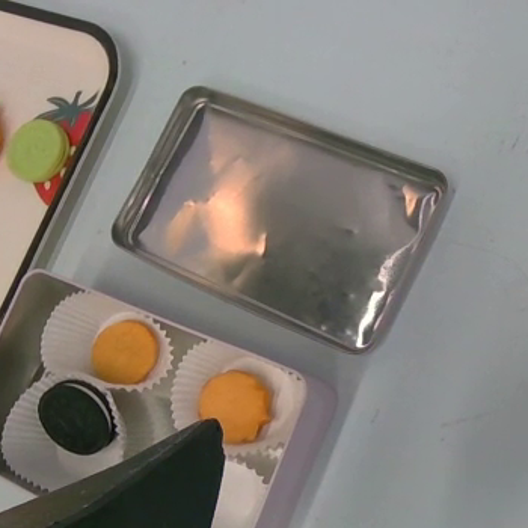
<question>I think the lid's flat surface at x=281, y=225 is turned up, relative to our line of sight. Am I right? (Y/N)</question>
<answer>Y</answer>
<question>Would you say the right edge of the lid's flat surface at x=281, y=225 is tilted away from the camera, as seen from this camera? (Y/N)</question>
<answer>N</answer>
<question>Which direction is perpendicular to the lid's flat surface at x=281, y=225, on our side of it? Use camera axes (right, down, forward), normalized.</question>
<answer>x=-0.40, y=-0.32, z=-0.86</answer>
